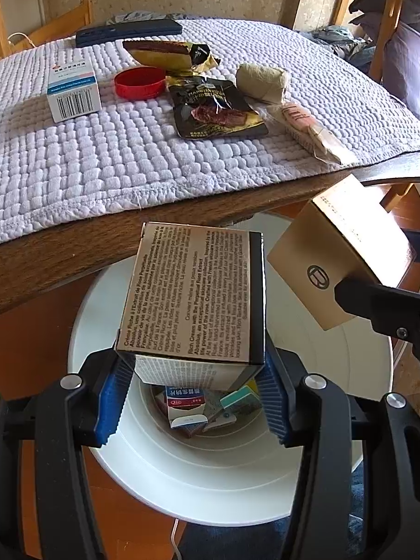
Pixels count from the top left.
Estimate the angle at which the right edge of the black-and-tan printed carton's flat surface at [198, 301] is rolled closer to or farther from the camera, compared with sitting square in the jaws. 0°
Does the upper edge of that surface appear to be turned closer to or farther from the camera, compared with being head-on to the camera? farther
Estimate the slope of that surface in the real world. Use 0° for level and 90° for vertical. 7°
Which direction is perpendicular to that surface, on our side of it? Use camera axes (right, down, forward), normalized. [0.08, -0.51, -0.86]
